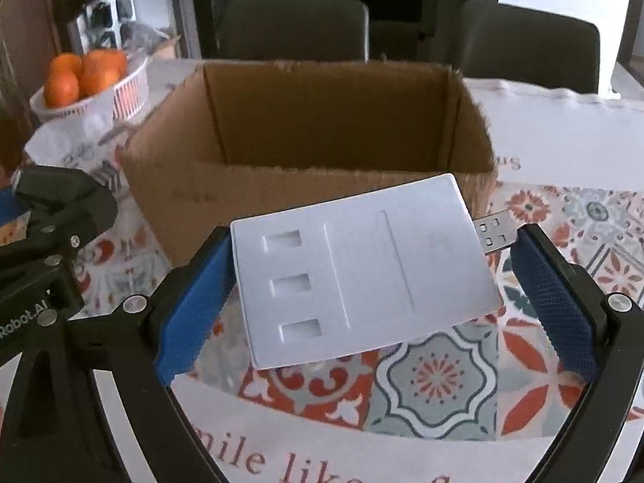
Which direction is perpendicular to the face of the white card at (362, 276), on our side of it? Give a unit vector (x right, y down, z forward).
(-0.13, -0.26, -0.96)

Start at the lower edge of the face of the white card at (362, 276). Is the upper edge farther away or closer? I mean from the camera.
Farther away.

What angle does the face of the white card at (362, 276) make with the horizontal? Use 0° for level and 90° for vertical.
25°.

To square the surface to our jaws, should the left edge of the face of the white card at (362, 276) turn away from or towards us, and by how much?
0°.

